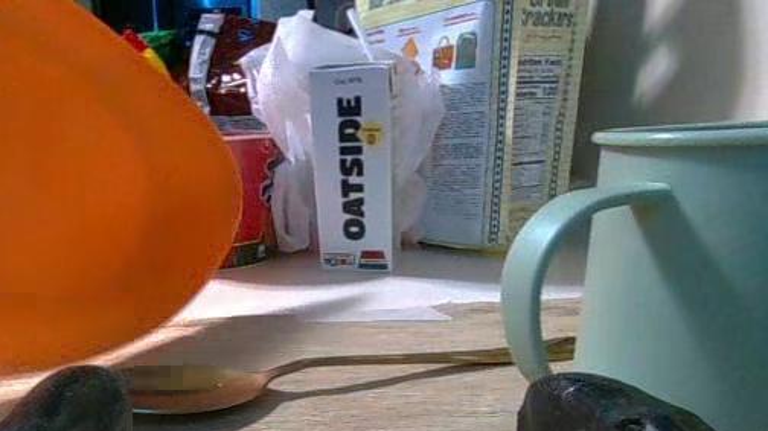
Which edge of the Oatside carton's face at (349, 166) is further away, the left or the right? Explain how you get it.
Normal (right, down, forward): [-0.19, 0.26, -0.95]
Result: left

